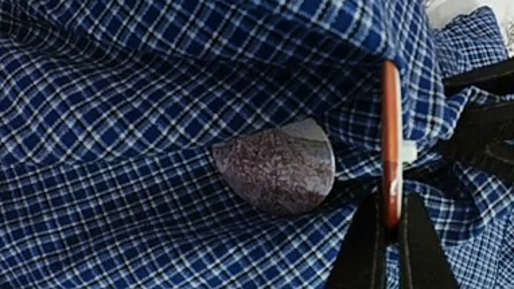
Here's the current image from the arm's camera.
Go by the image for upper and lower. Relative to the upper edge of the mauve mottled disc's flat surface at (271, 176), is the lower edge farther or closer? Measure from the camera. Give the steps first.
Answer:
Normal (right, down, forward): [-0.40, 0.37, -0.84]
Result: Farther.
